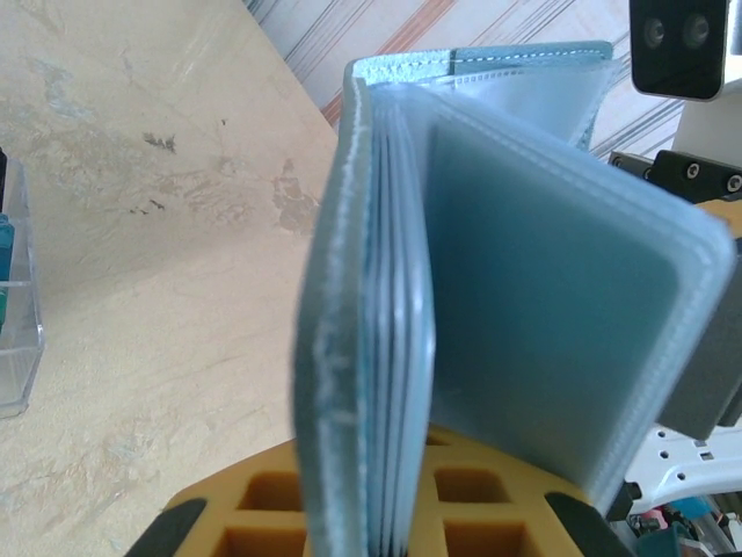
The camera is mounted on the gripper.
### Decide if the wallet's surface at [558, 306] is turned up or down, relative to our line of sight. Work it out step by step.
Normal (right, down, forward): [-0.66, 0.22, -0.72]
Result: Down

